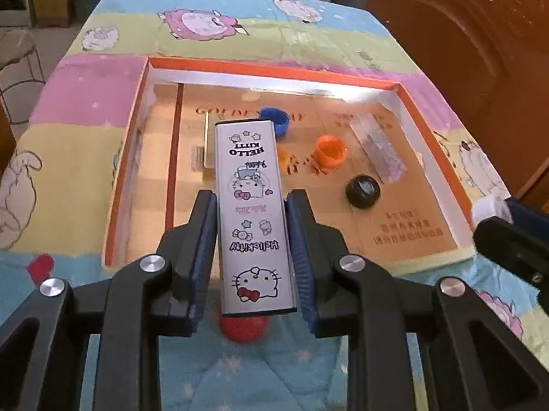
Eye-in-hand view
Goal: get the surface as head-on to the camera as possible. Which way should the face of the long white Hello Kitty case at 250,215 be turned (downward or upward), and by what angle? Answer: Turn it down by 20°.
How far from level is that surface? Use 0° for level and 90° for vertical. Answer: 17°.
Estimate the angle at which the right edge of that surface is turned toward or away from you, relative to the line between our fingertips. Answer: Toward by 3°.
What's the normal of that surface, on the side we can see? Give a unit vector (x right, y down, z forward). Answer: [0.01, -0.36, -0.93]
